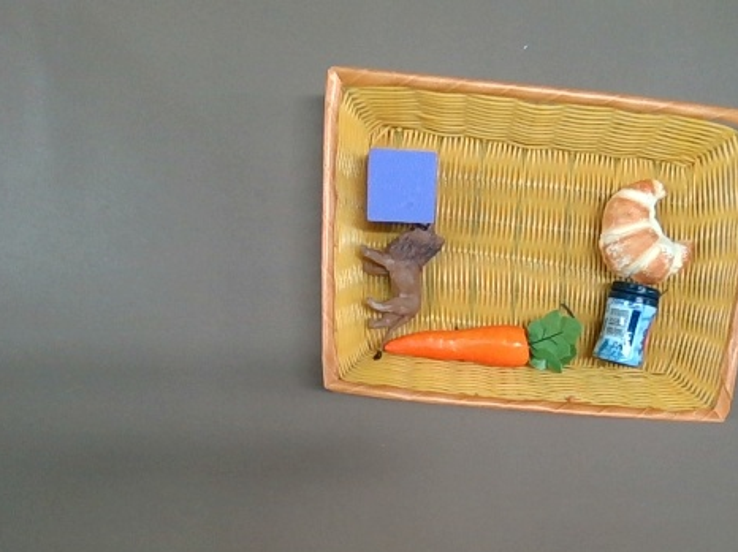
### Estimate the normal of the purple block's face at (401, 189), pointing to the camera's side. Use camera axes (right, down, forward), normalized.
x=-0.03, y=0.02, z=-1.00

